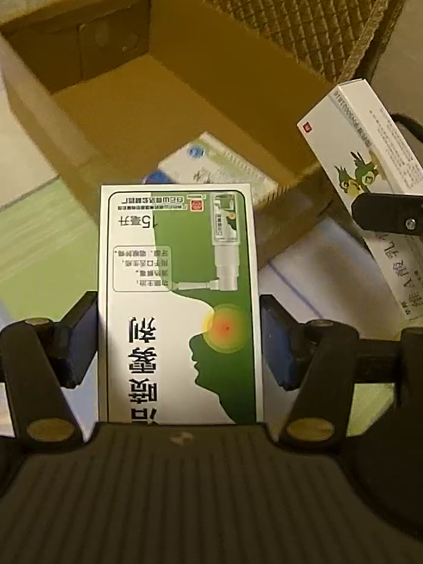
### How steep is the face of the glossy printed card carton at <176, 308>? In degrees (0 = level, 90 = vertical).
17 degrees.

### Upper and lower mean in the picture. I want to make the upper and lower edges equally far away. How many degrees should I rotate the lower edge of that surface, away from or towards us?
Turn it away from us by 6 degrees.

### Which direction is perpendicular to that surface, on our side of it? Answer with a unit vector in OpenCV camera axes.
[0.09, -0.17, -0.98]

